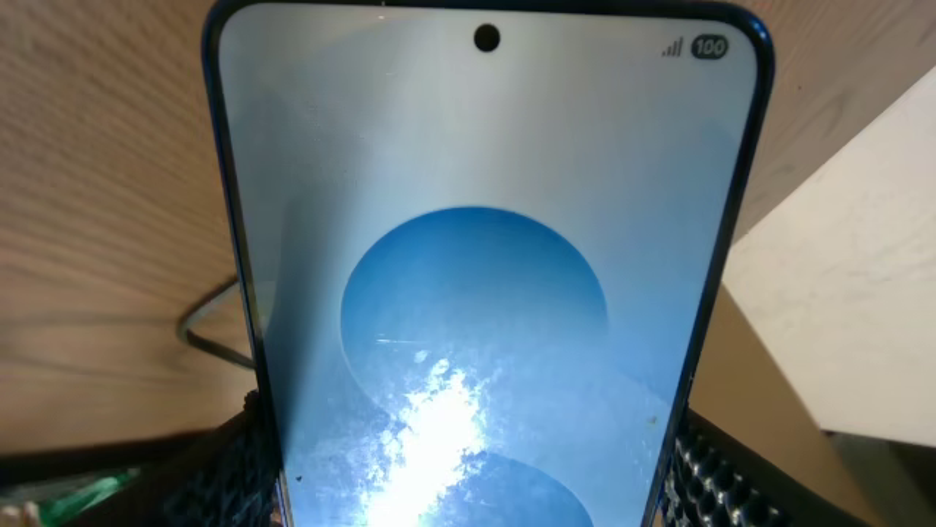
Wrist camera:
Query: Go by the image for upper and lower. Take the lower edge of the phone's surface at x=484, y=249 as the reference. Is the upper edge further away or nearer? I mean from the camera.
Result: Nearer
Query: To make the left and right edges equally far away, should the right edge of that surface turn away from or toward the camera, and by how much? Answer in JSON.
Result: {"turn": "away", "degrees": 1}
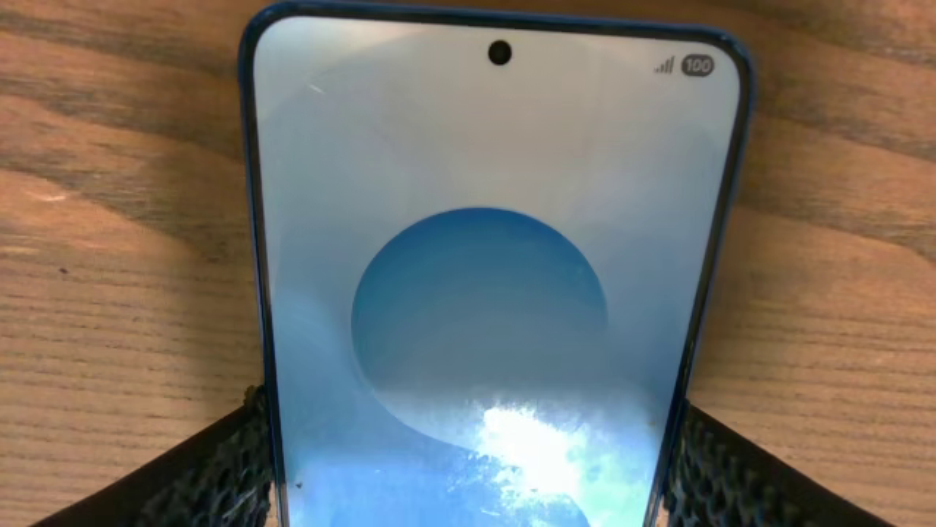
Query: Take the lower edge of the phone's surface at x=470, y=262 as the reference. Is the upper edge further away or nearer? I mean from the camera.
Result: Nearer
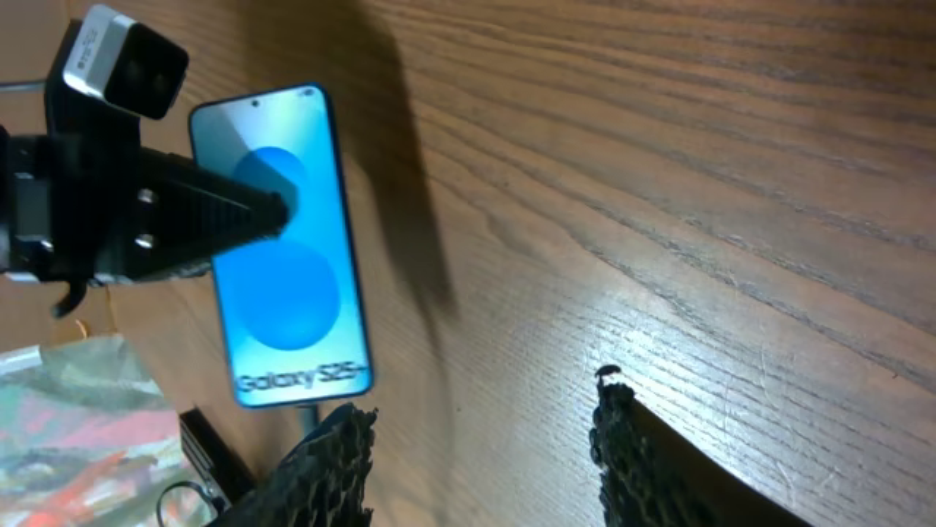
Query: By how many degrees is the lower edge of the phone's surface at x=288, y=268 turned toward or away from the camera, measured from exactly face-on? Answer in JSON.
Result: {"direction": "away", "degrees": 3}
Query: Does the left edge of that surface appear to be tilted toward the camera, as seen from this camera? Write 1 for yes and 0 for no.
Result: 0
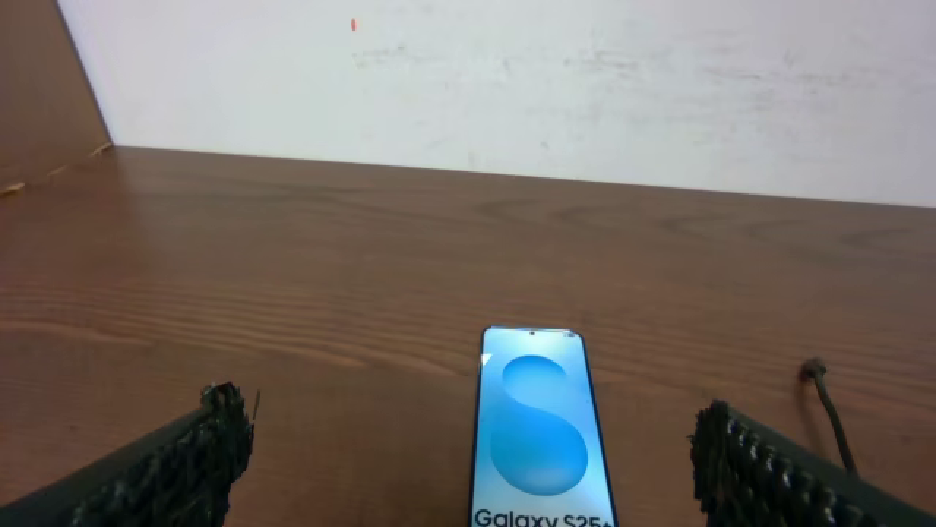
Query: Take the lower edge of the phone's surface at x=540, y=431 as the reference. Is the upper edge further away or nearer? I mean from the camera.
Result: Further away
